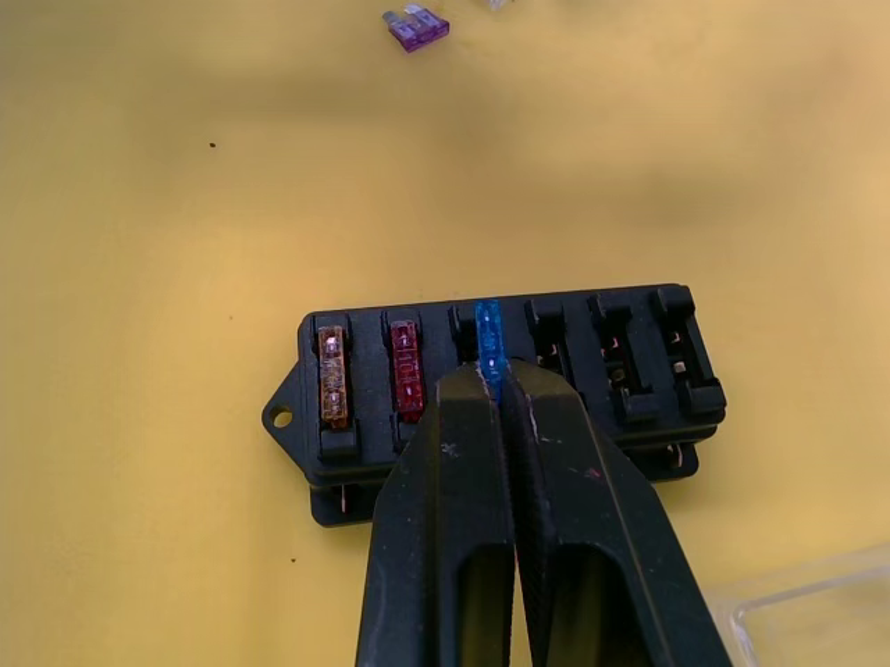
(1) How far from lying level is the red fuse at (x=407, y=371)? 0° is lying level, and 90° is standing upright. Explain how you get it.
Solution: Ends: lower (x=413, y=421); upper (x=402, y=320)
Axis, upper to lower (right, down, forward): x=0.12, y=0.91, z=-0.39
Up: x=0.13, y=-0.38, z=-0.91
Result: 1 deg.
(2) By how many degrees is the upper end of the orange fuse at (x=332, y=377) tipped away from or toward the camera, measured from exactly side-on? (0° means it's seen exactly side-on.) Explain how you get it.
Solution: Ends: upper (x=329, y=326); lower (x=336, y=428)
Axis, lower to upper (right, down, forward): x=-0.16, y=-0.85, z=0.50
Result: Away by 27 deg.
